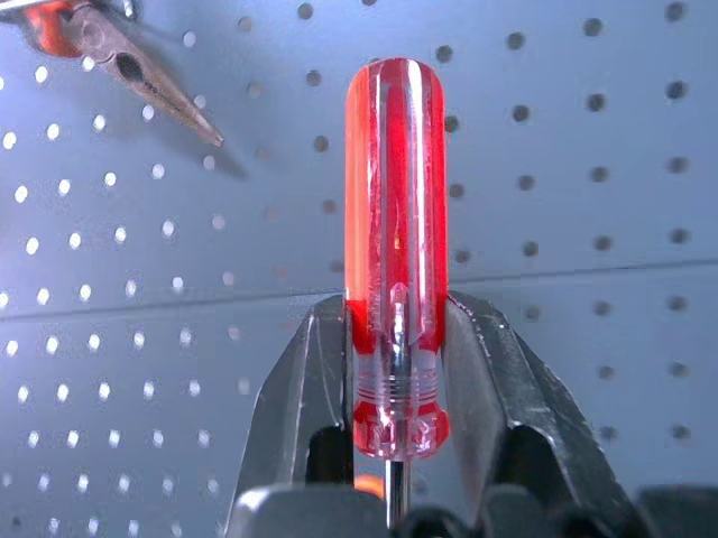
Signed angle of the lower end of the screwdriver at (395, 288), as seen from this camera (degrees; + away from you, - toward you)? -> -1
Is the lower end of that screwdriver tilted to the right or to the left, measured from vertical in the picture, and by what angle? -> Right by 1°.
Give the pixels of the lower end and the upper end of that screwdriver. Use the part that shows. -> (400, 526) and (390, 58)
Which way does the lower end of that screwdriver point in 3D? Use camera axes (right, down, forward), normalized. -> [0.02, 1.00, -0.06]
